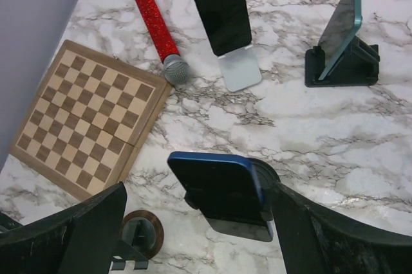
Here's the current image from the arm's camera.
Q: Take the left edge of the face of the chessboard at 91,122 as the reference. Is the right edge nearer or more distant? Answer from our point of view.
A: nearer
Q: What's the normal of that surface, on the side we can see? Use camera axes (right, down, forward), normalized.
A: [-0.25, -0.23, -0.94]
